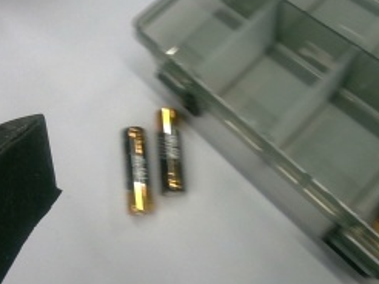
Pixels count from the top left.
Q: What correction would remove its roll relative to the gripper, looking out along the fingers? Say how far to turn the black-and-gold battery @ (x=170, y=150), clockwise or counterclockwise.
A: Turn it clockwise by 7 degrees
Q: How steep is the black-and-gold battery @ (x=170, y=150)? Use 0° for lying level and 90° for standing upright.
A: 1 degree
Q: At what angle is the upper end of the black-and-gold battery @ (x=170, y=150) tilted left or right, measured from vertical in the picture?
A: Left by 4 degrees
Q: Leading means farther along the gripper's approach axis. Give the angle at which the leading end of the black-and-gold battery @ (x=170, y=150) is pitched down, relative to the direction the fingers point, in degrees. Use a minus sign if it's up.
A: -51
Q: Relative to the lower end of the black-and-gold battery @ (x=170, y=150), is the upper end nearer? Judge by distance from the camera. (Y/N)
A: N
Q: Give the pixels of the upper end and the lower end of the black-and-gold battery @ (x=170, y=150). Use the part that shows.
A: (x=167, y=108) and (x=173, y=194)
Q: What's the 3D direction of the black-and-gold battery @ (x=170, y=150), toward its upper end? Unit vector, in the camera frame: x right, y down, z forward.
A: [-0.09, -0.94, 0.33]
